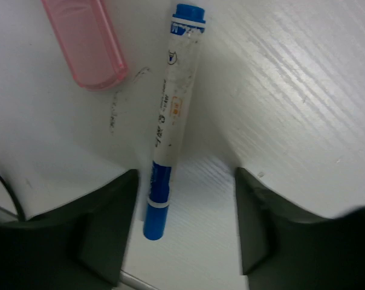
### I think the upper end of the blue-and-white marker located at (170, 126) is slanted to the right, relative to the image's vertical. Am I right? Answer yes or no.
Yes

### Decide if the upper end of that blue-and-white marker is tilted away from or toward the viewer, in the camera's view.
Toward

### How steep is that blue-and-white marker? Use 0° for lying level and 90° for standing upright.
2 deg

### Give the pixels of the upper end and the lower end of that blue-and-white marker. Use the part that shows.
(192, 6) and (150, 239)

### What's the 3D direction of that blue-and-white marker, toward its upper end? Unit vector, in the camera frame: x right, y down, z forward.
(0.19, -0.88, -0.43)

